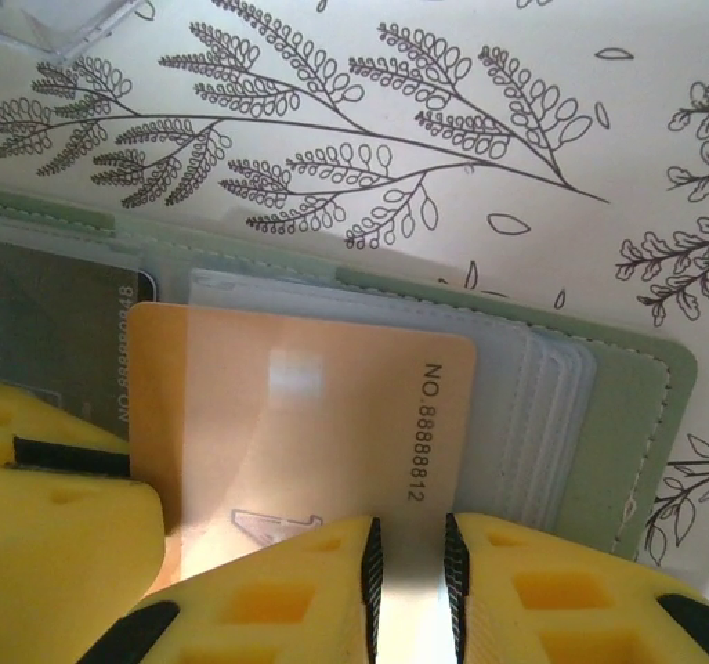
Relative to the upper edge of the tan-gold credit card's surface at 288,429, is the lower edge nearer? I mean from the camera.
No
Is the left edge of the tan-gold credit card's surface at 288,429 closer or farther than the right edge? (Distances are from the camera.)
Farther
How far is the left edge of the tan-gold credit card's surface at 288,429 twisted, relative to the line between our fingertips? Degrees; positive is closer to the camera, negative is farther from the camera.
-1
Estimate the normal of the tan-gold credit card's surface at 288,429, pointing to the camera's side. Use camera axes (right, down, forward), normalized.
(-0.10, 0.28, -0.95)
